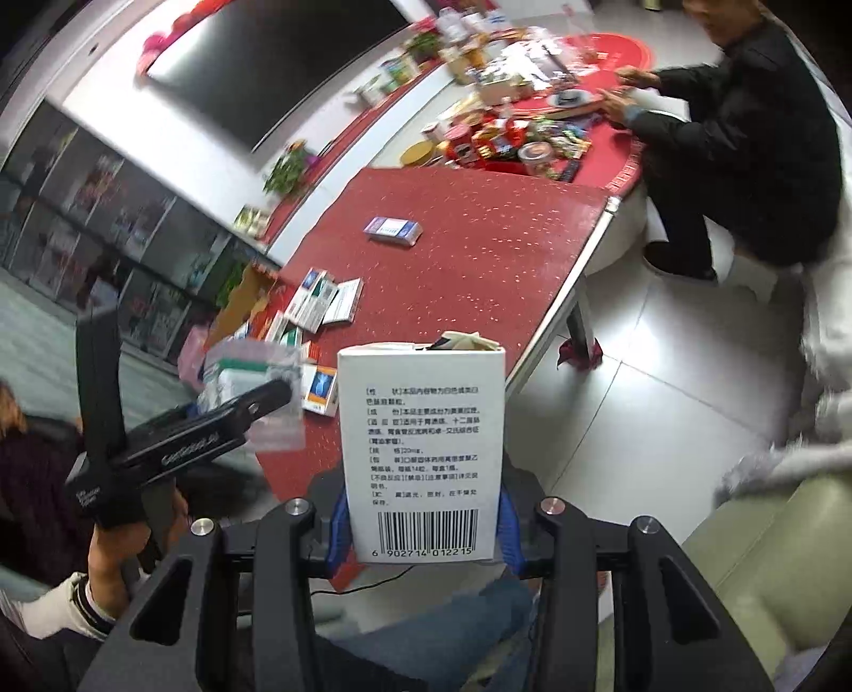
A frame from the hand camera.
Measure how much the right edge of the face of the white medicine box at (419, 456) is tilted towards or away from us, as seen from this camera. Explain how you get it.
Normal (right, down, forward): [0.04, -0.03, -1.00]
Result: Away by 1 deg
